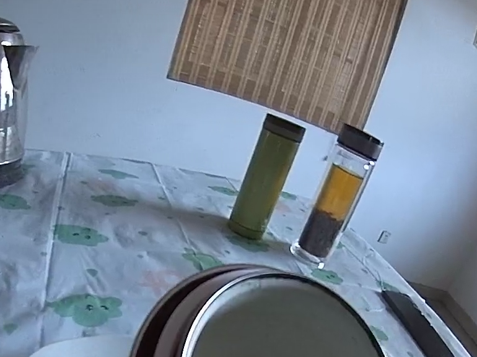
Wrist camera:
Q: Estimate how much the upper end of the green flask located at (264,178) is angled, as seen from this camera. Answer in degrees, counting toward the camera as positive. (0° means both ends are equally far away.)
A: 10
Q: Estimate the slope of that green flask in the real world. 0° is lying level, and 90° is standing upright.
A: 87°.
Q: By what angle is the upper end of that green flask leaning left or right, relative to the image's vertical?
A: 21° right.
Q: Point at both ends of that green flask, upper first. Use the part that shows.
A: (286,120) and (241,236)
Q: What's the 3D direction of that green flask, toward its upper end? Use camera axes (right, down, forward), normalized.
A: x=0.34, y=-0.92, z=-0.20
